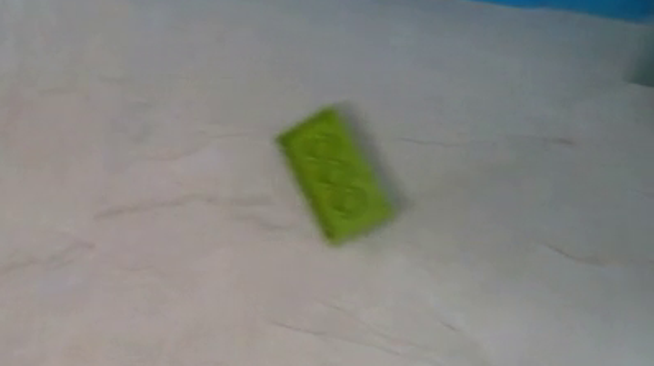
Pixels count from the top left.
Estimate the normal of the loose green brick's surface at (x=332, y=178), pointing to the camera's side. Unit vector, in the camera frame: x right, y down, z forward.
[-0.19, -0.30, -0.93]

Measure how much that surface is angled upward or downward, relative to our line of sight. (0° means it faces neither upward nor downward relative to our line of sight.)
Upward by 18°

